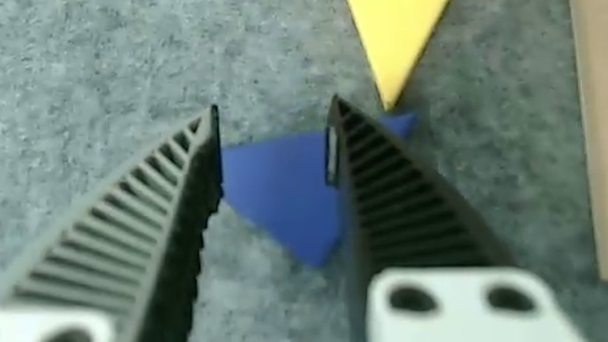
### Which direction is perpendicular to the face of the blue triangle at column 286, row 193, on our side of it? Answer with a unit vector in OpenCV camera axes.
(-0.08, -0.06, -1.00)

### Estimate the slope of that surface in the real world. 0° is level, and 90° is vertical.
3 deg

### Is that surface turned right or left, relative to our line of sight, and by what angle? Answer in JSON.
{"direction": "left", "degrees": 6}

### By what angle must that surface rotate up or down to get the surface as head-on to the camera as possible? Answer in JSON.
{"turn": "down", "degrees": 1}

